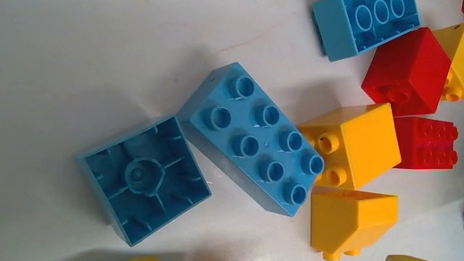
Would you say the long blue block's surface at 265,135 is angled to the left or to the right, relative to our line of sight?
To the right.
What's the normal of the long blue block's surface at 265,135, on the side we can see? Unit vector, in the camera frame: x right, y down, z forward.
(0.50, -0.03, -0.87)
